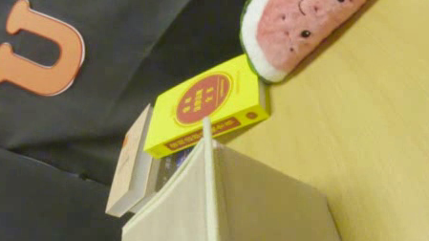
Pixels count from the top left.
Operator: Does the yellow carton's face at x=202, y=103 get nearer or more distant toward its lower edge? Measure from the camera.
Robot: nearer
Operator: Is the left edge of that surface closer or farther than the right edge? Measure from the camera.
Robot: farther
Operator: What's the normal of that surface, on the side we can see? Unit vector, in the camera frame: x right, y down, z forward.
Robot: (-0.59, -0.53, -0.61)
